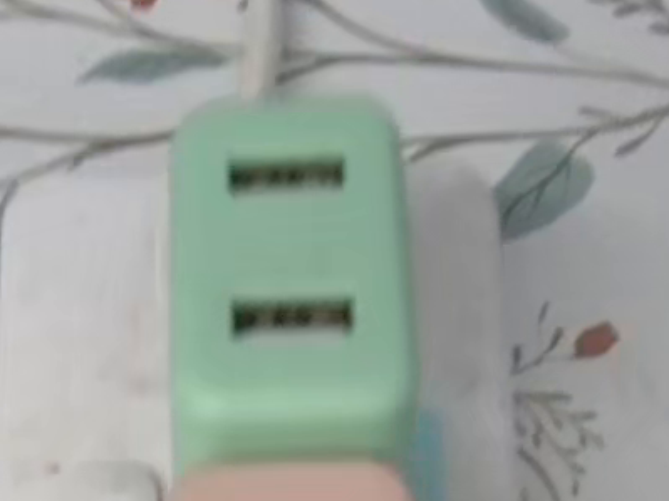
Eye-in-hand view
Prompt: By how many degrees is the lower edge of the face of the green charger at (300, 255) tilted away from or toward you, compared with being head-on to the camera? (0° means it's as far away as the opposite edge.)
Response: 44° toward

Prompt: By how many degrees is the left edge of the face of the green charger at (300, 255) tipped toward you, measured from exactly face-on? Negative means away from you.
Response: 3

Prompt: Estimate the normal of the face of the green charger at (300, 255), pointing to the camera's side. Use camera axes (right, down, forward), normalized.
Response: [0.06, -0.69, -0.72]

